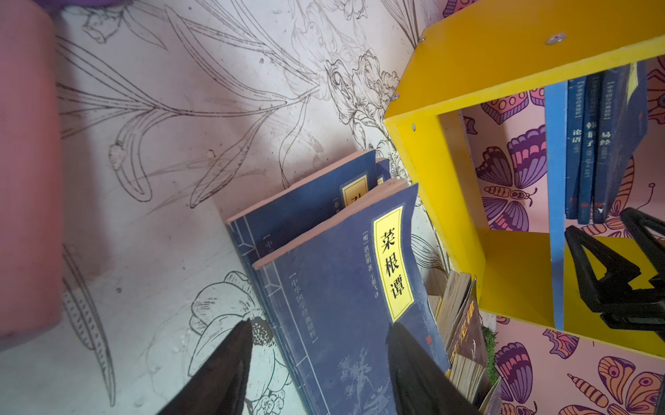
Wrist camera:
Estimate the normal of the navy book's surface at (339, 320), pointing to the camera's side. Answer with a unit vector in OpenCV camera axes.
(0.63, 0.09, -0.77)
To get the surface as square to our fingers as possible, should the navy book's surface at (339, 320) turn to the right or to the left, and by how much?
Turn it to the left by 37 deg.
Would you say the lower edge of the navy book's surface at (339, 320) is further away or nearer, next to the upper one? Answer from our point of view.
Further away.
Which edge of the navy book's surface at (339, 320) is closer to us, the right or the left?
The left edge.
